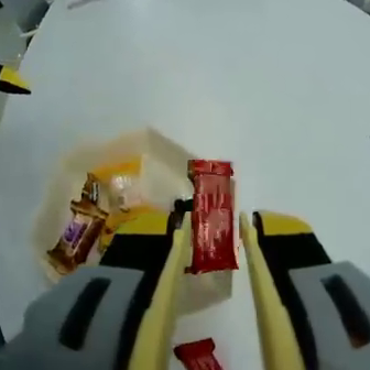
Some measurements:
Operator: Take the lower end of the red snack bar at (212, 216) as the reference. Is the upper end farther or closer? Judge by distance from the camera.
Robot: Farther.
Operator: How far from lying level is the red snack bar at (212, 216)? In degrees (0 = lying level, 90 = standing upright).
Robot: 4 degrees.
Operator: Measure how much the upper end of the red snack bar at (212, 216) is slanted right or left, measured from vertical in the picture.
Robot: 3 degrees left.
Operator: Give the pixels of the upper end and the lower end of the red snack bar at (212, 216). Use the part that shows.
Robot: (209, 159) and (215, 272)
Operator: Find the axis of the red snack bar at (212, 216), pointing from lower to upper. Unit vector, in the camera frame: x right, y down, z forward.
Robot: [0.03, -0.88, 0.47]
